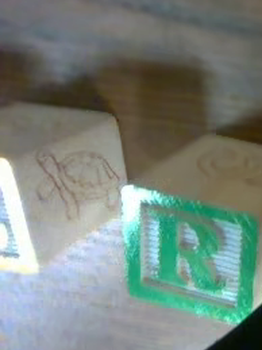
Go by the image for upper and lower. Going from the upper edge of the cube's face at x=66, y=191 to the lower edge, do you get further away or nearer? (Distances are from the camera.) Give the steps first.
Normal (right, down, forward): [0.78, 0.13, -0.61]
Result: further away
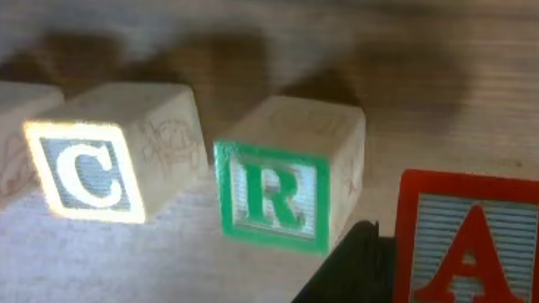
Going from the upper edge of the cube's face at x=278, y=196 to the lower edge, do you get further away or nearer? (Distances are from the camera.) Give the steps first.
Normal (right, down, forward): [-0.39, 0.42, -0.82]
Result: further away
